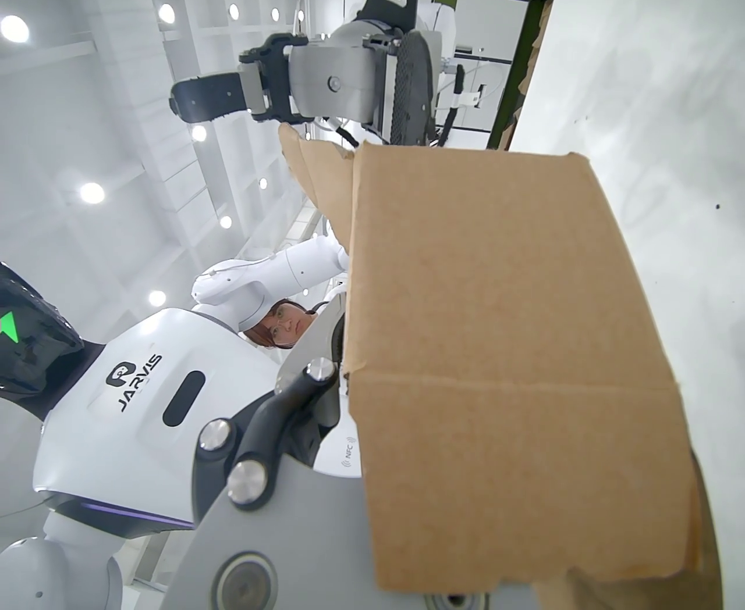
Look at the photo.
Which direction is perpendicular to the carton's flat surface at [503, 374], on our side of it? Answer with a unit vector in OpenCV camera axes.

x=-0.01, y=-0.41, z=-0.91

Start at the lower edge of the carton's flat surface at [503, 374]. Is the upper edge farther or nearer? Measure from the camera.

Farther.

